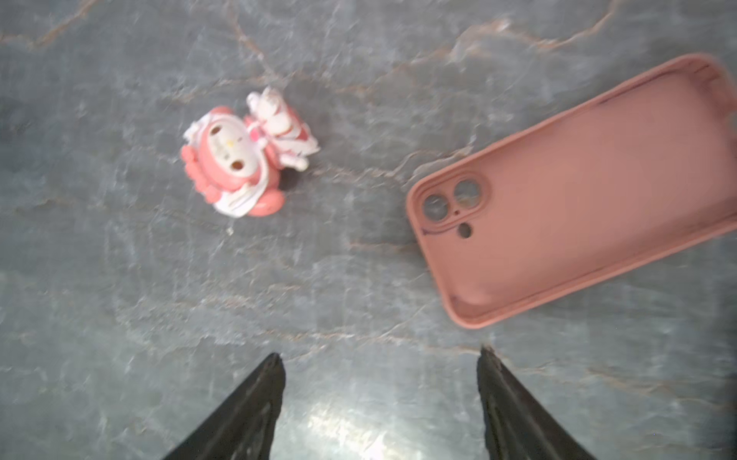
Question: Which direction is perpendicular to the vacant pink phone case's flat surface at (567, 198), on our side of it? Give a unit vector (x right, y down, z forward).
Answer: x=-0.20, y=-0.01, z=-0.98

